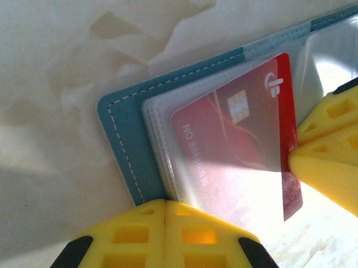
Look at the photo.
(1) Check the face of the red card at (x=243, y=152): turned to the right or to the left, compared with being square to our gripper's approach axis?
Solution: right
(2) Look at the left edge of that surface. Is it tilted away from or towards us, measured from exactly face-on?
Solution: towards
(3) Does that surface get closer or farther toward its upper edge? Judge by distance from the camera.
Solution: closer
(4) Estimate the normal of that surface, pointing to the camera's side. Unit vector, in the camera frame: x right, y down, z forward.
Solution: x=0.50, y=0.29, z=-0.82
